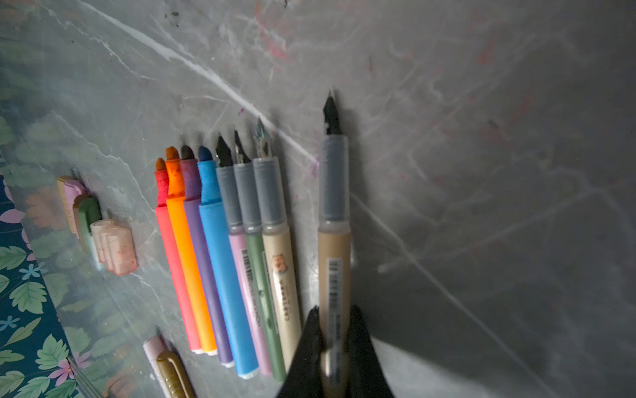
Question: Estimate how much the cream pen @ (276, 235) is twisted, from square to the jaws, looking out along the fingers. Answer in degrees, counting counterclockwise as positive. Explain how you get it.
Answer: Ends: upper (260, 118); lower (295, 368)
Axis, lower to upper (right, down, forward): [-0.11, -0.97, -0.20]
Fingers: [0.05, -0.47, 0.88]
Result: 6

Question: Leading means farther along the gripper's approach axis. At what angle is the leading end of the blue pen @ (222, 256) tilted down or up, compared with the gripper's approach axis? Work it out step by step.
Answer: Ends: upper (200, 146); lower (247, 379)
Axis, lower to upper (right, down, forward): [-0.13, -0.98, -0.18]
Fingers: [0.05, -0.47, 0.88]
Result: Up by 72 degrees

